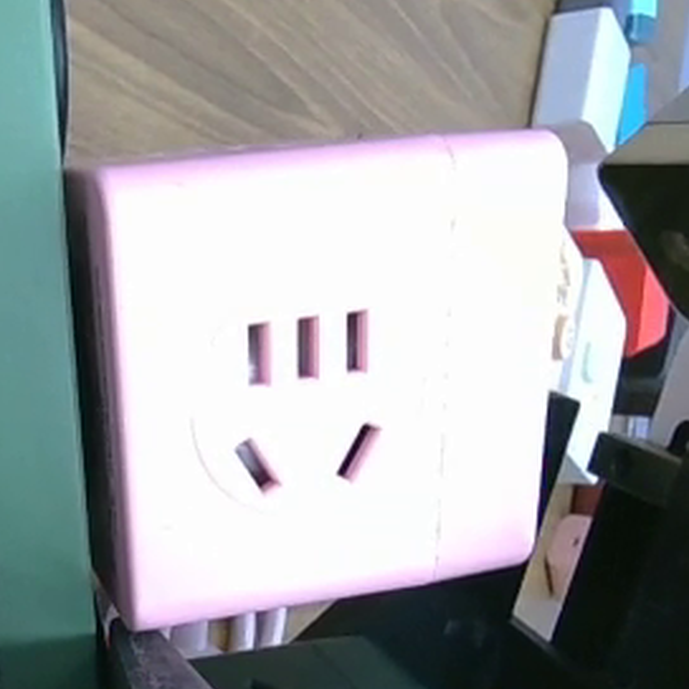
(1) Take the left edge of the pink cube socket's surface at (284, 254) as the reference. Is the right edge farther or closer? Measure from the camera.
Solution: Farther.
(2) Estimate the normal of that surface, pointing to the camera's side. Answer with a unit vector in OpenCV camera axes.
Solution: (0.44, 0.15, -0.89)
